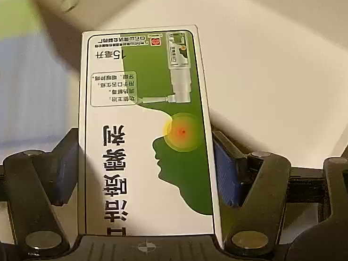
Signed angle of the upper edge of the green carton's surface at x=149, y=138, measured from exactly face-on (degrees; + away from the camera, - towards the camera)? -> 17
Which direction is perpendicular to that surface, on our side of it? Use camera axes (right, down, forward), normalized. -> [0.04, -0.32, -0.95]
